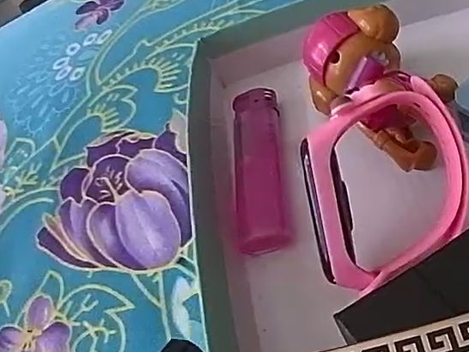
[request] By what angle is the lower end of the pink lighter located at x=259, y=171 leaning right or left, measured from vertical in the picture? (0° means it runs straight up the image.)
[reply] Right by 4 degrees
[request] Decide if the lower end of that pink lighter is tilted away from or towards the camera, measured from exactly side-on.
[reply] Towards
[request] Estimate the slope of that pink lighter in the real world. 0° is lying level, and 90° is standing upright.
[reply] 1 degree
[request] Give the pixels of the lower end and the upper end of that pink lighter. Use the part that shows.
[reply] x=266, y=254 and x=254, y=88
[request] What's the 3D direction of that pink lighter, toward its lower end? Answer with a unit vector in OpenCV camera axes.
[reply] (0.03, 0.77, -0.64)
